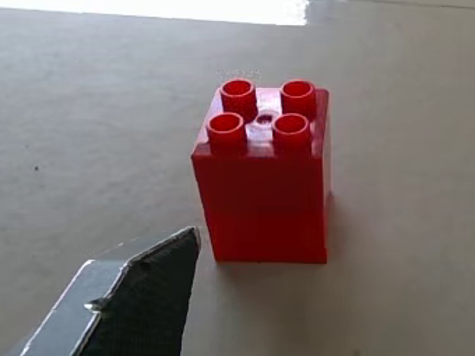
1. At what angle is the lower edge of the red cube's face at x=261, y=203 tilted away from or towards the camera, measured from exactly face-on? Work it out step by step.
Normal (right, down, forward): x=-0.20, y=0.57, z=-0.80
Result: Away from the camera by 38 degrees.
